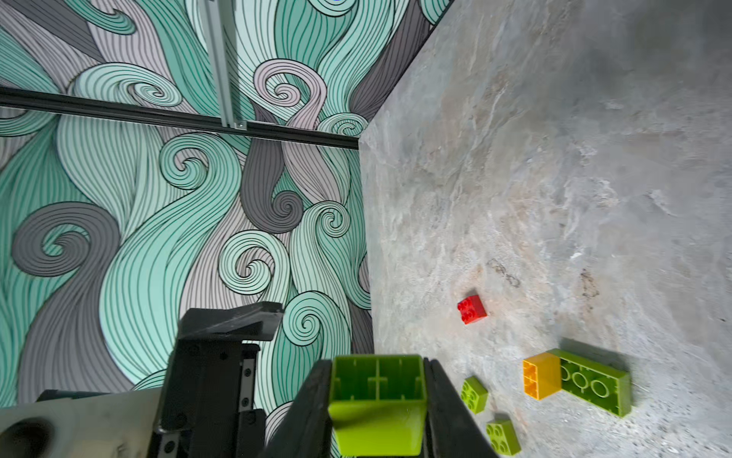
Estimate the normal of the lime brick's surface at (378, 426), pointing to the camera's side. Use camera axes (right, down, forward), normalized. [-0.02, 0.56, -0.83]
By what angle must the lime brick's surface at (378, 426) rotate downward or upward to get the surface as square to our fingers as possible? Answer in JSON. {"turn": "up", "degrees": 7}
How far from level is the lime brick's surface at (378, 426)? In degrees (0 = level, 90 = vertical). 68 degrees
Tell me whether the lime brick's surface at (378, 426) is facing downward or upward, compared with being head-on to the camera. down
